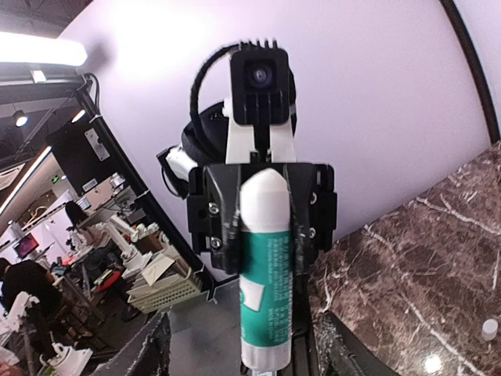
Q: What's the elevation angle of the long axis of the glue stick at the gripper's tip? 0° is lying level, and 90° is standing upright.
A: 56 degrees
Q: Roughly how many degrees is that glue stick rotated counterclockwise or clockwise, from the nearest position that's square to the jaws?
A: Counterclockwise by 1 degree
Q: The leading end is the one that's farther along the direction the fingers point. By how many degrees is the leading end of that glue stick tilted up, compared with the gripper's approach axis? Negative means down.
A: 64
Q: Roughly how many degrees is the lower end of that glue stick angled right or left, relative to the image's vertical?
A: 0 degrees
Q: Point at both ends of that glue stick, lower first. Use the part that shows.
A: (x=266, y=371) and (x=264, y=168)
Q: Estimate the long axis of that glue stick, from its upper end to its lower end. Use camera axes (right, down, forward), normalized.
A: x=0.02, y=1.00, z=-0.02
